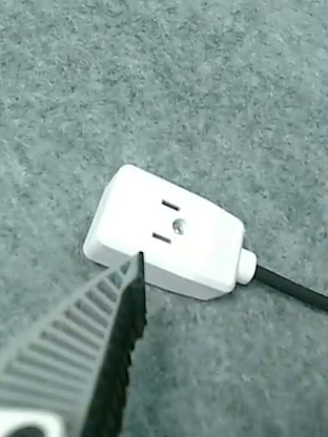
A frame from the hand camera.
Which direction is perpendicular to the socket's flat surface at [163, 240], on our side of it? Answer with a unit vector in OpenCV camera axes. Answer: (0.30, -0.34, -0.89)
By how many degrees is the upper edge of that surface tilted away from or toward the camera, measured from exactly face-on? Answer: 19° away.
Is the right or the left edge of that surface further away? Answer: Right.
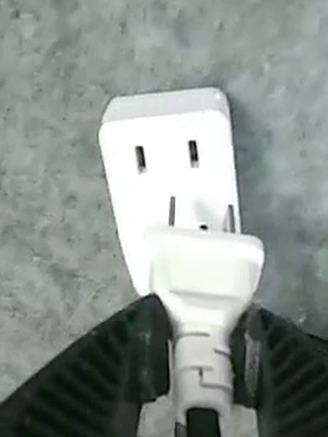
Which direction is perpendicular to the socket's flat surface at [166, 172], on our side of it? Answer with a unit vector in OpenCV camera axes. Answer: (-0.13, 0.40, -0.91)
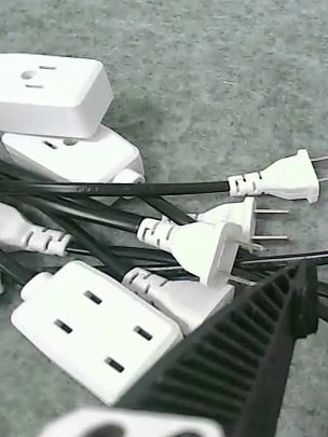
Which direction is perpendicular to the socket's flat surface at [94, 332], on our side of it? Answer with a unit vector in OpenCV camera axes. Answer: (-0.22, -0.46, -0.86)
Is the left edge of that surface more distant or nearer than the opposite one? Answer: More distant.
